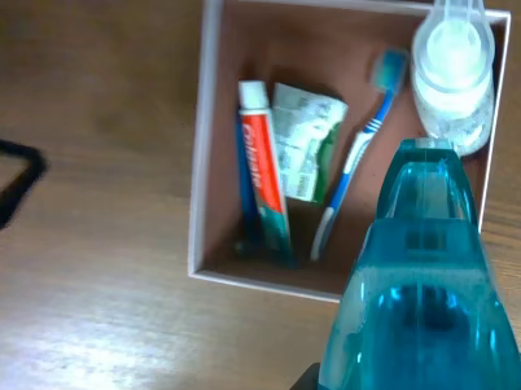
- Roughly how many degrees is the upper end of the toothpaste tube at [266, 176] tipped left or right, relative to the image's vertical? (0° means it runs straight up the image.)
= Left by 11°.
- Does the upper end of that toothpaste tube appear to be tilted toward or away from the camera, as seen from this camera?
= Toward the camera.
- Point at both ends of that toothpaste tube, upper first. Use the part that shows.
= [247, 81] and [283, 264]
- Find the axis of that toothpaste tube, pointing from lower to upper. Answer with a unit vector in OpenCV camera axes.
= [-0.18, -0.94, -0.29]
